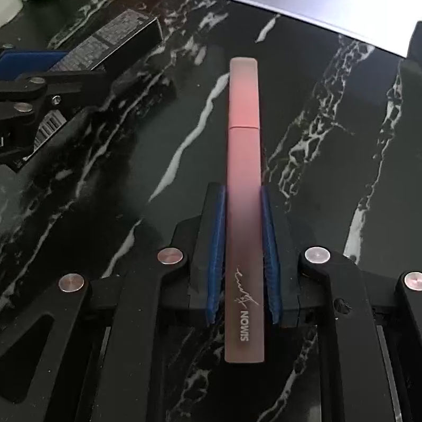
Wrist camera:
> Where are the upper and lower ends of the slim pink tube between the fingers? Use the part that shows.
<242, 58> and <245, 363>
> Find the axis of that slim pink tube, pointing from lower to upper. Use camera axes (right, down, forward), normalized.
[0.03, -0.96, 0.28]
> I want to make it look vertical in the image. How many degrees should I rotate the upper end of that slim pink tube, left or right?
Turn it right by 1 deg.
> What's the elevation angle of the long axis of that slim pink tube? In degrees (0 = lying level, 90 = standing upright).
3 deg.
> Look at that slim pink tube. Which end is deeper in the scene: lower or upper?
The upper end.
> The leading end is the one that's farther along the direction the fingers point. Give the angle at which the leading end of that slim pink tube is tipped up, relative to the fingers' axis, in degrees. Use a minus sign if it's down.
40
